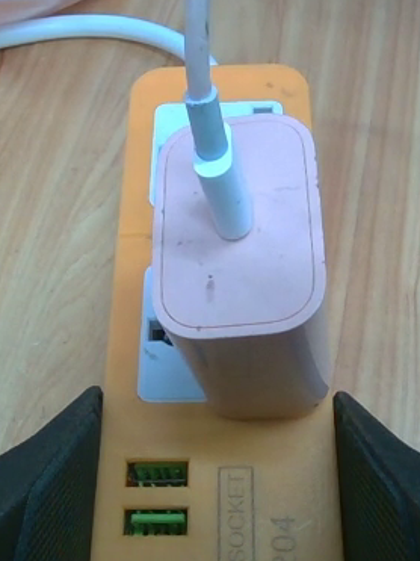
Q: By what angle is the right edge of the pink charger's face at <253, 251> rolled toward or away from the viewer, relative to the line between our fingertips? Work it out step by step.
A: Normal (right, down, forward): x=-0.15, y=-0.43, z=-0.89
Line between the fingertips: x=1.00, y=0.02, z=-0.04
Result: toward the viewer by 7 deg
